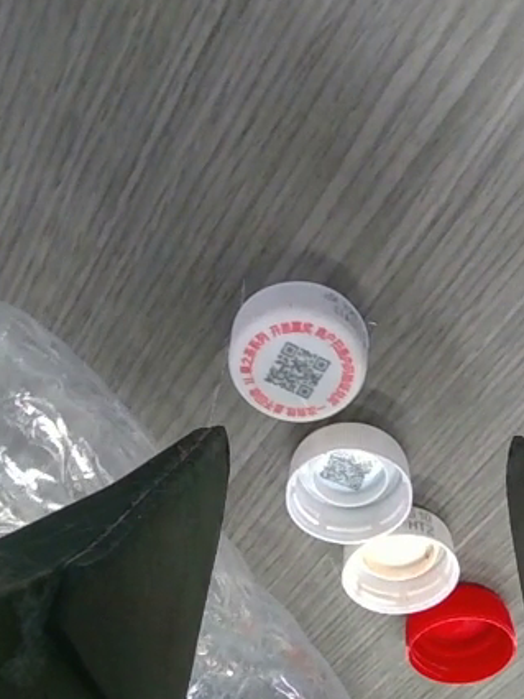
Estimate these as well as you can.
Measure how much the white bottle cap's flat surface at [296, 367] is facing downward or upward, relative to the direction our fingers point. upward by 18°
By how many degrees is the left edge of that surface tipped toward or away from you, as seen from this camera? away from me by 4°
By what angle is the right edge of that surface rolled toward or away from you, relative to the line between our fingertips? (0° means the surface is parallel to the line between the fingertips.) away from me by 2°
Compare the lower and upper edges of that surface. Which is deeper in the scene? the lower edge
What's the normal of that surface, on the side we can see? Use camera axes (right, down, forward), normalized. [-0.10, 0.51, -0.85]
